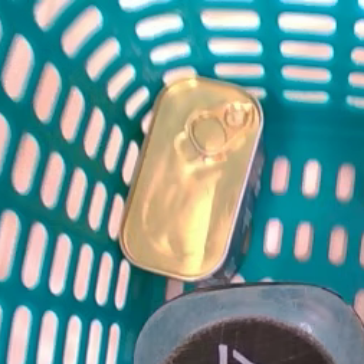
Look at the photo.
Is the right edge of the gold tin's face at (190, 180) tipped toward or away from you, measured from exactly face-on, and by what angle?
13 degrees toward me
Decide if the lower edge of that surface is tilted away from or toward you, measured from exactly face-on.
toward me
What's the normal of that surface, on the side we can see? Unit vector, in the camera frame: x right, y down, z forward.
[-0.22, -0.32, -0.92]
